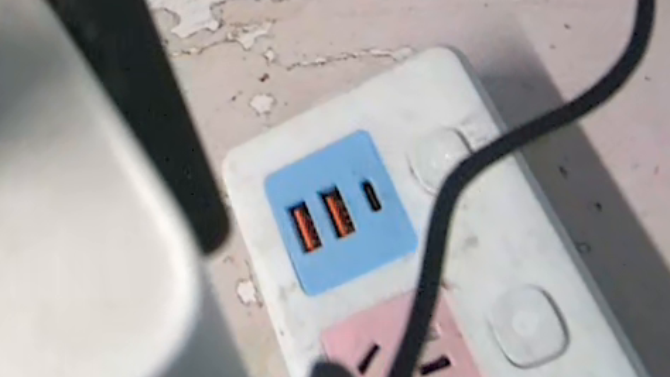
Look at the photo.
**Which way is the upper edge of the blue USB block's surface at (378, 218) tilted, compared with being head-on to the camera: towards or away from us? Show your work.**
Normal (right, down, forward): (-0.28, -0.28, -0.92)
Result: away

